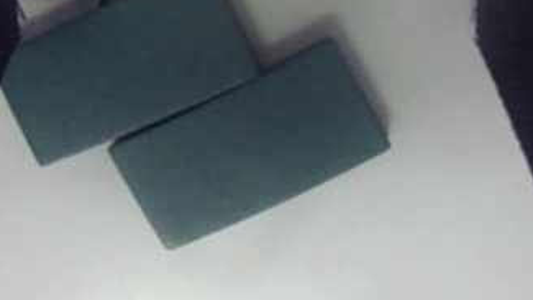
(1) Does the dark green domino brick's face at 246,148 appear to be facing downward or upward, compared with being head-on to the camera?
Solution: Downward.
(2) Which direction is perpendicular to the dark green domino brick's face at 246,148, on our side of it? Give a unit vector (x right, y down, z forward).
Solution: (-0.04, 0.29, -0.96)
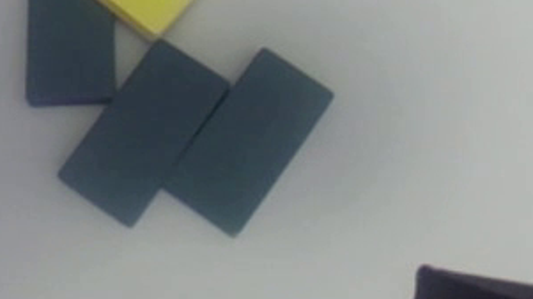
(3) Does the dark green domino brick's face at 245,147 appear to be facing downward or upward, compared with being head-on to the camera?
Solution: Upward.
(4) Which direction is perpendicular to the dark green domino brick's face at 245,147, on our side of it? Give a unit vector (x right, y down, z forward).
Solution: (0.09, -0.25, -0.96)
